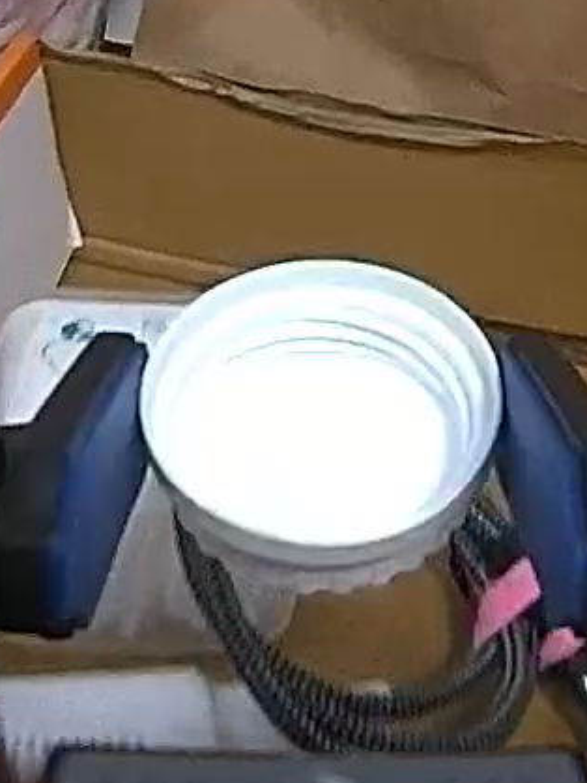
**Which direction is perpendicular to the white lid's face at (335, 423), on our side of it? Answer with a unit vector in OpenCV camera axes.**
x=-0.02, y=-0.47, z=-0.88

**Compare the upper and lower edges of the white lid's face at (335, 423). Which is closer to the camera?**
the lower edge

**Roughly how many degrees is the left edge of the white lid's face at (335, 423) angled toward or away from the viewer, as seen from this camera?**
0°

